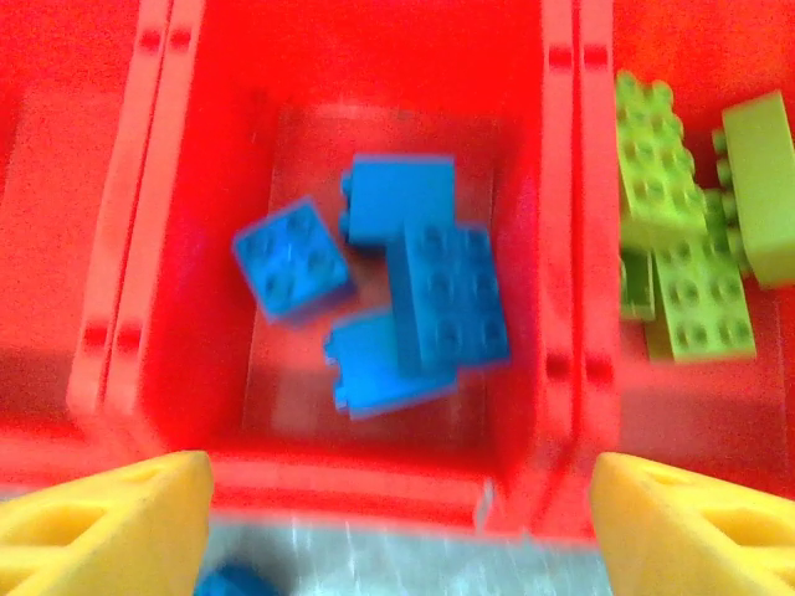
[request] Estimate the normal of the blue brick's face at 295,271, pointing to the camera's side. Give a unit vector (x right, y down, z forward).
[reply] [0.01, -0.14, -0.99]
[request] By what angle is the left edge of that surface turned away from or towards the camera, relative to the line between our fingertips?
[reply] 1° towards the camera.
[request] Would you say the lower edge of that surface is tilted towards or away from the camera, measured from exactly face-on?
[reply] Towards the camera.
